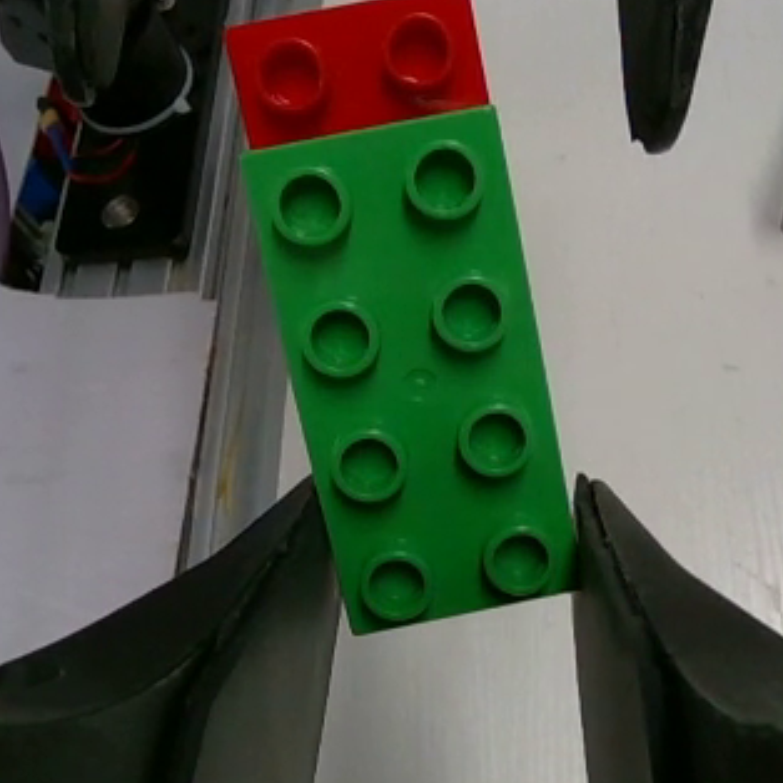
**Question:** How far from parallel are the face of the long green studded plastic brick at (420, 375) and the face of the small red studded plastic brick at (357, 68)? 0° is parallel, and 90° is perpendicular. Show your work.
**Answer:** Normal (right, down, forward): x=-0.02, y=0.17, z=-0.99
Other normal: x=-0.06, y=0.04, z=-1.00
Result: 8 degrees

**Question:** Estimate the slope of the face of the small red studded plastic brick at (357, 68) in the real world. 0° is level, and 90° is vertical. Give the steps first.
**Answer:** Normal (right, down, forward): x=-0.06, y=0.04, z=-1.00
Up: x=-0.23, y=-0.44, z=-0.87
Result: 30 degrees

